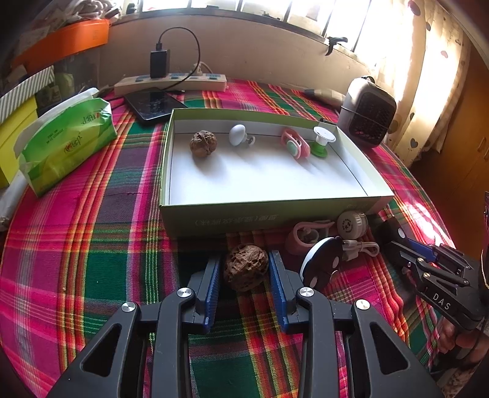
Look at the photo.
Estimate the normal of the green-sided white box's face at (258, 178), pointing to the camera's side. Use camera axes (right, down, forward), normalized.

x=0.20, y=-0.63, z=-0.75

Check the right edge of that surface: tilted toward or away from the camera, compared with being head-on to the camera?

Away

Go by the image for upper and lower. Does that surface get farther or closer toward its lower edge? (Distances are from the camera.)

Closer

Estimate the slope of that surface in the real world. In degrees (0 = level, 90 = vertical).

1°

